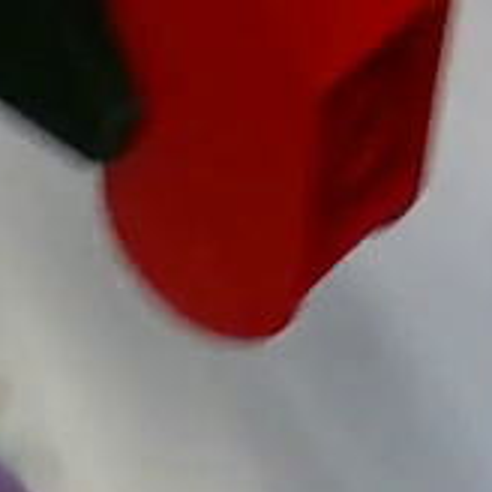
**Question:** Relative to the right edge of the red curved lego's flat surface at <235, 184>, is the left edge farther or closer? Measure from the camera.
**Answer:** farther

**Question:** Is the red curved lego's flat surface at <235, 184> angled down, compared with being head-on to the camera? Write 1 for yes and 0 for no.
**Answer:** 1

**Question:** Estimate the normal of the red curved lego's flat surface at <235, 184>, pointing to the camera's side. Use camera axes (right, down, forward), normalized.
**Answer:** (-0.55, 0.48, -0.68)

